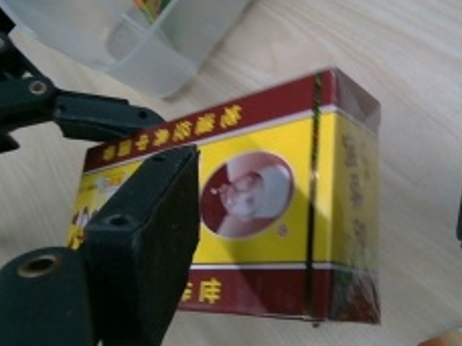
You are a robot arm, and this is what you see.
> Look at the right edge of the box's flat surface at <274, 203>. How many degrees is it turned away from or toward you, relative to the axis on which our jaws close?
Toward by 36°.
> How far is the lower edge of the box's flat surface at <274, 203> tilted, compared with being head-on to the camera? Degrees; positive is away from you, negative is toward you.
-13
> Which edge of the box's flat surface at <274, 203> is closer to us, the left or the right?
Right.
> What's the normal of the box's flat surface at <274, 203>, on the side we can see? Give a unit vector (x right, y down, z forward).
x=-0.67, y=-0.23, z=-0.70
